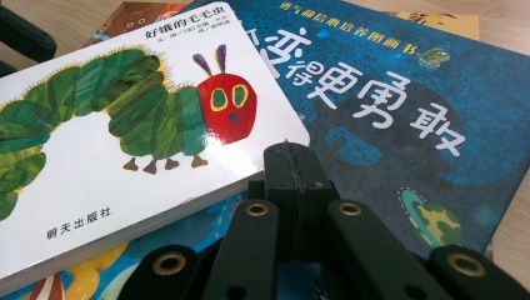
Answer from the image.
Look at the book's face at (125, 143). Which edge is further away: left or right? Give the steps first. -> Normal (right, down, forward): x=-0.12, y=-0.50, z=-0.86
Result: Left
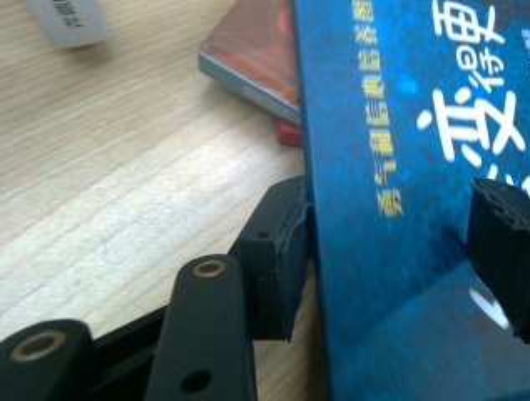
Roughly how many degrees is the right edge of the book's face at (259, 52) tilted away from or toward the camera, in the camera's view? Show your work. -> Normal (right, down, forward): x=0.07, y=-0.23, z=-0.97
Result: Away by 6°
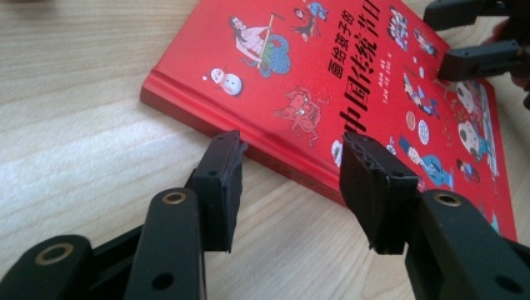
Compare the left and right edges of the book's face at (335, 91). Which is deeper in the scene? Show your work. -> Normal (right, down, forward): x=0.46, y=-0.29, z=-0.84
Result: Right
